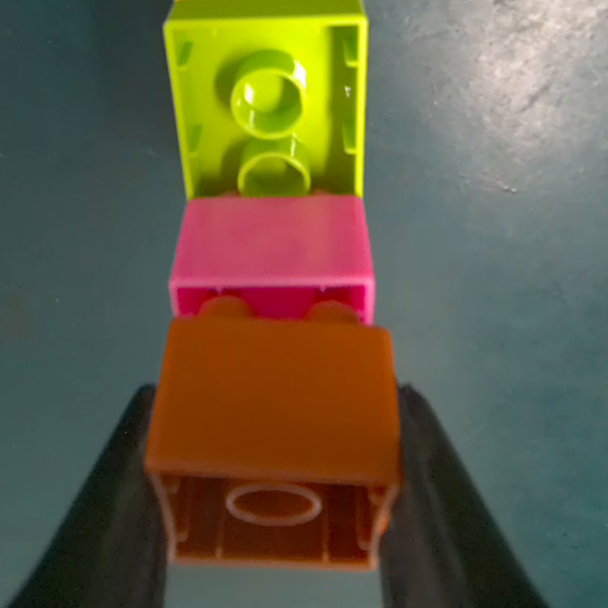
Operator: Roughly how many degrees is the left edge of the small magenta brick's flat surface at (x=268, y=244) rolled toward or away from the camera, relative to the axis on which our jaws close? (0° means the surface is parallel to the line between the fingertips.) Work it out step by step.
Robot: Normal (right, down, forward): (0.00, -0.54, -0.84)
Line between the fingertips: (1.00, -0.01, 0.03)
Result: Away by 1°
